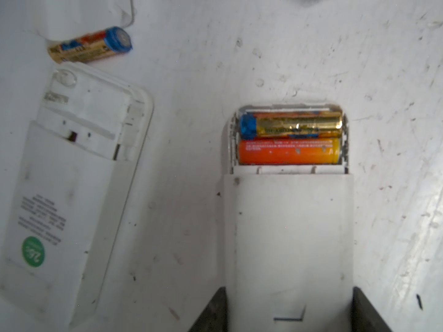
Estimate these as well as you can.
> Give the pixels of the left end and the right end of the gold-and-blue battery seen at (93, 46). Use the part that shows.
(51, 58) and (129, 36)
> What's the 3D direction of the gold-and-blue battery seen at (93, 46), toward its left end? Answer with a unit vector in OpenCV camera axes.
(-0.89, 0.14, 0.44)
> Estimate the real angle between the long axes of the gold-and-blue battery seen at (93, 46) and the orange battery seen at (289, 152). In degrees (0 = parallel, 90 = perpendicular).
8 degrees
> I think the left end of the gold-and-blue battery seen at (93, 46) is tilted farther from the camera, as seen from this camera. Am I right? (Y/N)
Y
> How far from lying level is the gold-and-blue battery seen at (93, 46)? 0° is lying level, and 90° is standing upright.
2 degrees
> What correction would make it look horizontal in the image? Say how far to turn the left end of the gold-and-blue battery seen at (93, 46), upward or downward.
turn it up by 15 degrees
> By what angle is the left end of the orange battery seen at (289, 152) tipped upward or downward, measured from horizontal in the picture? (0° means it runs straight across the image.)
0 degrees
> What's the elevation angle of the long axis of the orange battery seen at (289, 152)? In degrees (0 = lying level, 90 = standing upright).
4 degrees
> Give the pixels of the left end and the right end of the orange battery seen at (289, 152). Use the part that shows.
(238, 152) and (340, 152)
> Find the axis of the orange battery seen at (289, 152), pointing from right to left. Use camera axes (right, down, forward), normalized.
(-0.92, 0.01, 0.40)
